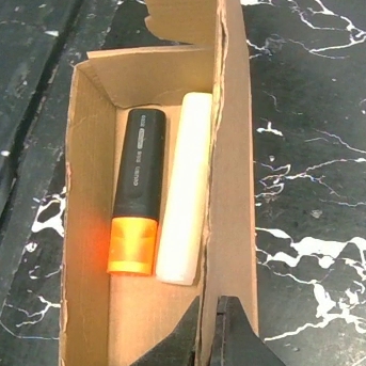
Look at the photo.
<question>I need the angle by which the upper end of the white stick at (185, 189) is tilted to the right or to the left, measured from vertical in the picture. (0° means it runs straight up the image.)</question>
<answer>To the right by 8 degrees.</answer>
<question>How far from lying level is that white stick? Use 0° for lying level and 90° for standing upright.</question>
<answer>8 degrees.</answer>
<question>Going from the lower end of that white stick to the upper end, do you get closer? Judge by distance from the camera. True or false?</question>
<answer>False.</answer>
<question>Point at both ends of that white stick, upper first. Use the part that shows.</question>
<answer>(198, 91) and (172, 283)</answer>
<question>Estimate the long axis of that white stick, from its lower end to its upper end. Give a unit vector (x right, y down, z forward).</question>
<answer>x=0.14, y=-0.97, z=0.20</answer>
